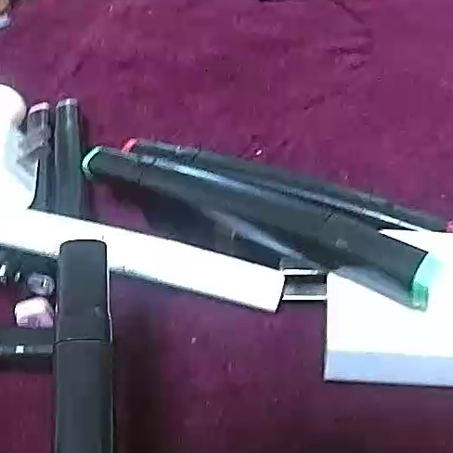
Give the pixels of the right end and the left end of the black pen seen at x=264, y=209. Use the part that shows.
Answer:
x=436, y=281 and x=86, y=151
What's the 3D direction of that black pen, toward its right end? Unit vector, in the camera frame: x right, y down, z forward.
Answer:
(0.78, 0.30, -0.55)
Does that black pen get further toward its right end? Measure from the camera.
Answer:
No.
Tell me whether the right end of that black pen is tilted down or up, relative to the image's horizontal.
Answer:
Down.
